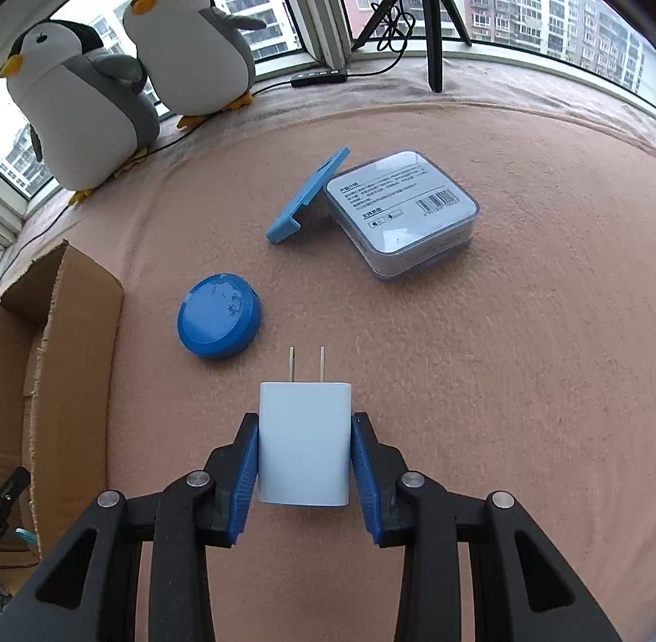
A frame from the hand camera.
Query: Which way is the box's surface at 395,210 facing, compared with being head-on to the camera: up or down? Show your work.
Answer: Normal (right, down, forward): [-0.18, -0.39, -0.90]
Result: up
